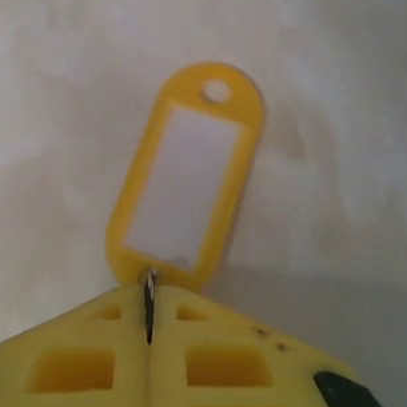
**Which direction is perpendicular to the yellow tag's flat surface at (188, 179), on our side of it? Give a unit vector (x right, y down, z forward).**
x=-0.04, y=-0.14, z=-0.99

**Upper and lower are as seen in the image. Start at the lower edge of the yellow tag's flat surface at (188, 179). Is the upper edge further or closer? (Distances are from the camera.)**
further

